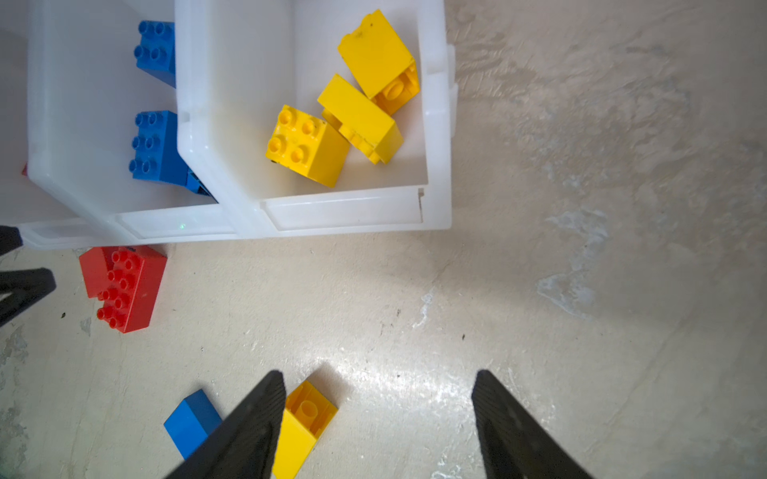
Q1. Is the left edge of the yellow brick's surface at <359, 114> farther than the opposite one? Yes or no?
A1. yes

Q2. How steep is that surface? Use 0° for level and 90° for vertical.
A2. 1°

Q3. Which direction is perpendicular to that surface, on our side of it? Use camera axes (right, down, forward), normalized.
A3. [-0.24, 0.00, -0.97]

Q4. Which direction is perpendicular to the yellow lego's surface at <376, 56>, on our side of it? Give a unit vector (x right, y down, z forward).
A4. [-0.24, 0.00, -0.97]

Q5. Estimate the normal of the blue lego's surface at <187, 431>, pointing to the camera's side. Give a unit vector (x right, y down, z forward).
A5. [-0.23, -0.02, -0.97]

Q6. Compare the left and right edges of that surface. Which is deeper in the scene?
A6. left

